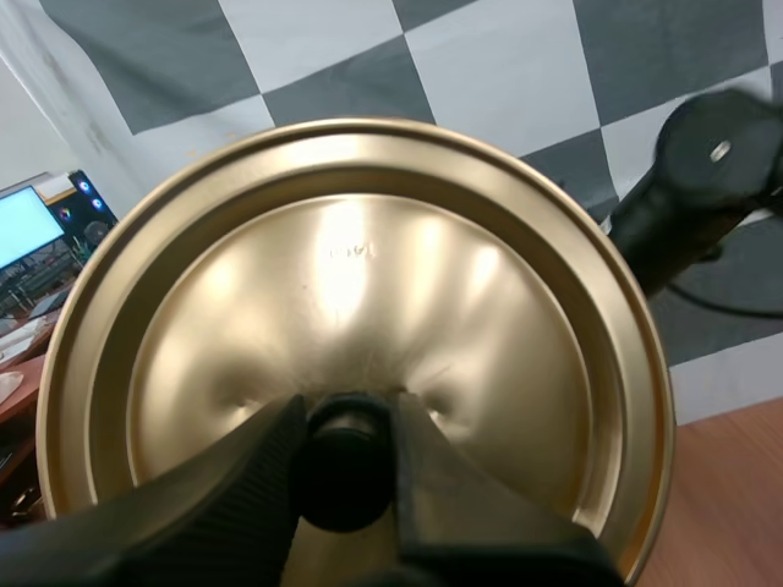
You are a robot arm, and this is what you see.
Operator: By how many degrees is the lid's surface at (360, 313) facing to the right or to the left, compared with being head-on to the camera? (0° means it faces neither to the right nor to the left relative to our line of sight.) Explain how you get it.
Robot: Normal (right, down, forward): (-0.01, -0.02, -1.00)
Result: 4 deg to the left
